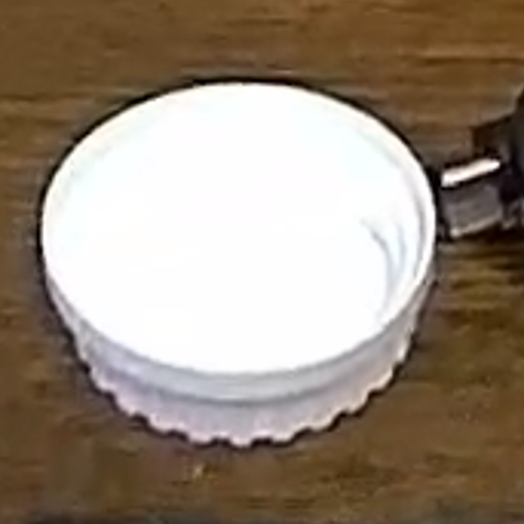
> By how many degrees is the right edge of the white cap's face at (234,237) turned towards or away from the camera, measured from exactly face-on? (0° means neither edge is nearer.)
1 deg towards the camera
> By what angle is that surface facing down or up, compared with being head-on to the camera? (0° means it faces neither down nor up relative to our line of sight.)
37 deg up
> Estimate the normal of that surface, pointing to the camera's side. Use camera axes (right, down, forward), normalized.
x=0.00, y=-0.59, z=-0.81
